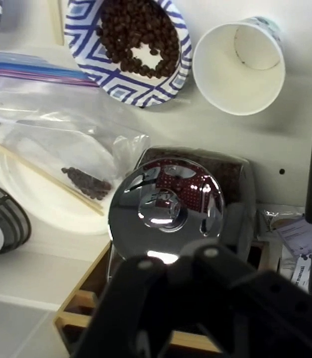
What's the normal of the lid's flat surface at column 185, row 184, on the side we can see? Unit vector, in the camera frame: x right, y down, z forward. [-0.24, -0.24, -0.94]
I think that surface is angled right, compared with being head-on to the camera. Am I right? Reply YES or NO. NO
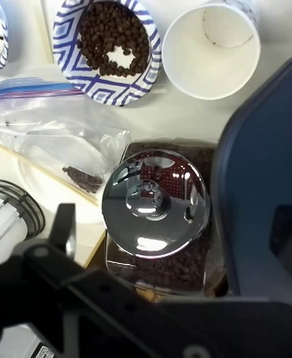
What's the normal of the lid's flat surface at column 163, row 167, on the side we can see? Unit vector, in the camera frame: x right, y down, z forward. [-0.24, -0.20, -0.95]
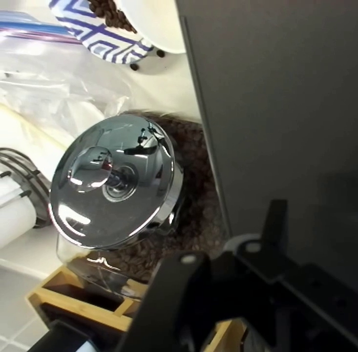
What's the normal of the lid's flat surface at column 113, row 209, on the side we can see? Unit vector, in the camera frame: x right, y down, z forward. [-0.46, -0.29, -0.84]
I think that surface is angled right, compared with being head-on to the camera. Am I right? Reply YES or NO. NO
